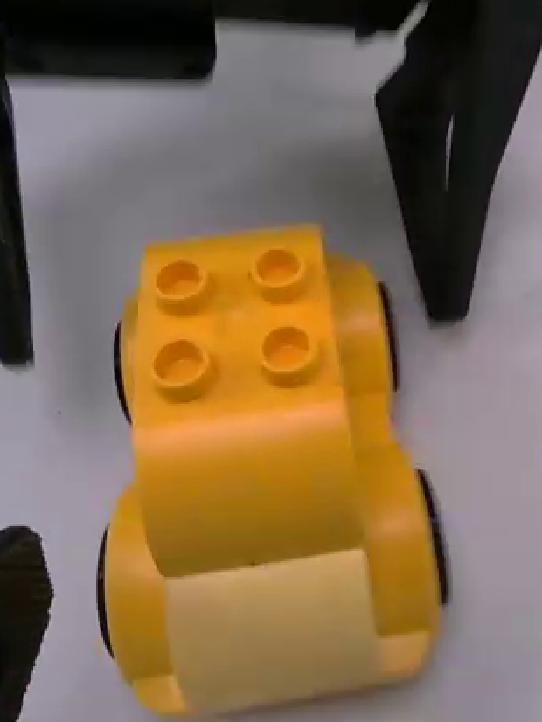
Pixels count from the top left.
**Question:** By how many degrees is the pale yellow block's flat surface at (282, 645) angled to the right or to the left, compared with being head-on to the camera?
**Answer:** Left by 2 degrees.

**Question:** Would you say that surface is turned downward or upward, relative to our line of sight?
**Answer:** Down.

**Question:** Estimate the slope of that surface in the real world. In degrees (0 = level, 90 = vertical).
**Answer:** 57 degrees.

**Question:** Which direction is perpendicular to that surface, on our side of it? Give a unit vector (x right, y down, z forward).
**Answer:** (-0.06, 0.41, -0.91)

